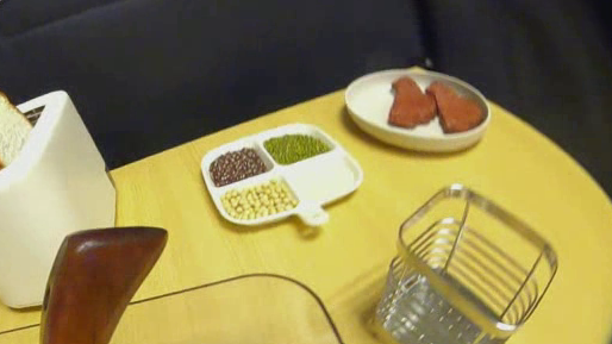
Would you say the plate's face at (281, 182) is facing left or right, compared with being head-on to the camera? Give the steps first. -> Normal (right, down, forward): (-0.11, -0.79, -0.60)
Result: Left.
